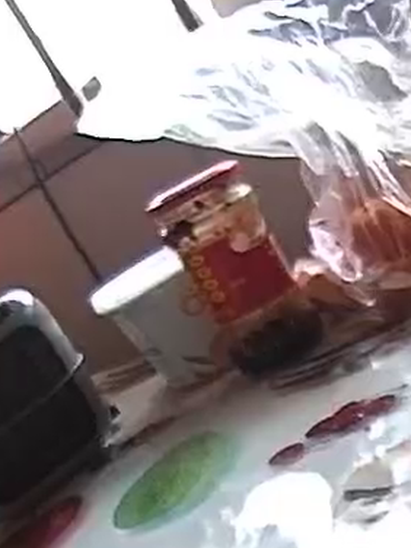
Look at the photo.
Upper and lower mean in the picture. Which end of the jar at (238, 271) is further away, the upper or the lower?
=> The lower end.
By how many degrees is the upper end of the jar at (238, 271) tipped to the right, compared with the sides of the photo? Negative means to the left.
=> -26
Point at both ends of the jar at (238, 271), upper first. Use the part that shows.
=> (191, 177) and (285, 366)
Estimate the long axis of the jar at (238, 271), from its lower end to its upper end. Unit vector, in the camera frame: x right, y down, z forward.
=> (-0.45, -0.88, -0.18)
